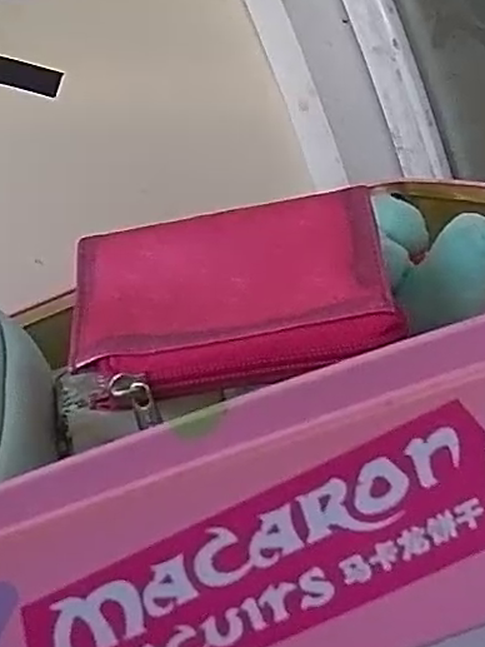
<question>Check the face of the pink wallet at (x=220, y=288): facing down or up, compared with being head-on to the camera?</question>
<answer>Up</answer>
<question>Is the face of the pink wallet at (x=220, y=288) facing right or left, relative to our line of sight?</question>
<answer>Left</answer>
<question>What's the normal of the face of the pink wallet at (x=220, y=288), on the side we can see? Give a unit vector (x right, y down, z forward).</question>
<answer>x=-0.20, y=-0.67, z=-0.71</answer>
